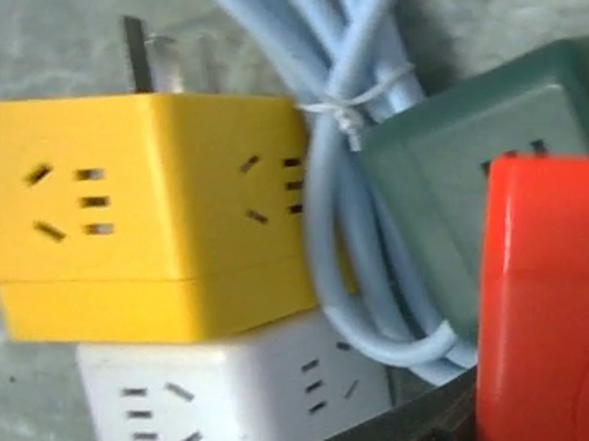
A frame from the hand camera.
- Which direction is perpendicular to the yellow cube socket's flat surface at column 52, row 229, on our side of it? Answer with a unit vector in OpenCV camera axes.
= x=-0.65, y=0.15, z=-0.75
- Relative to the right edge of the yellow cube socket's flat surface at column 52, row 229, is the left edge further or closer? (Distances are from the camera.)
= Further.
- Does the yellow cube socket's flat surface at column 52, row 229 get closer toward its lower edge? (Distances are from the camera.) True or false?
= False.
